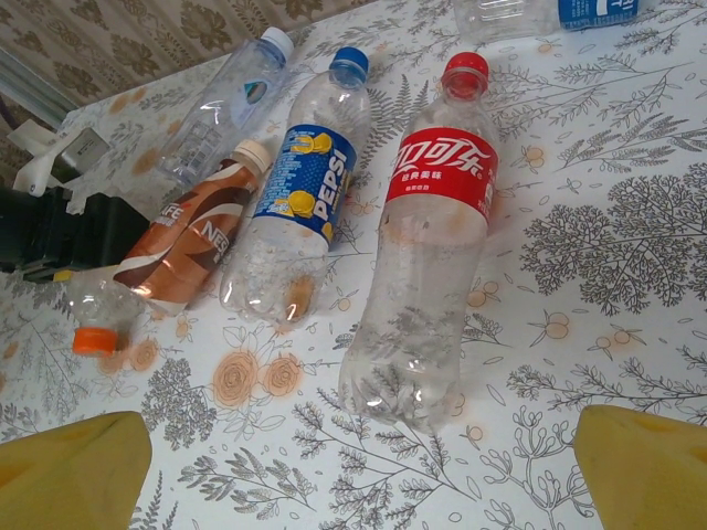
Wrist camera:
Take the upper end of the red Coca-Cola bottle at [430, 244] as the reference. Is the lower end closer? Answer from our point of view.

yes

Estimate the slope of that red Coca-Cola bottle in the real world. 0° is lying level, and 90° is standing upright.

6 degrees

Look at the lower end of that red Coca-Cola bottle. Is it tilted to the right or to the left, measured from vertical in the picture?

left

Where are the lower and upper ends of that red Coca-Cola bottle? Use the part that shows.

[398, 425] and [463, 52]

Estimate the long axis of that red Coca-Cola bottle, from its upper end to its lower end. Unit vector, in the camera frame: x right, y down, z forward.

(-0.21, 0.94, -0.25)

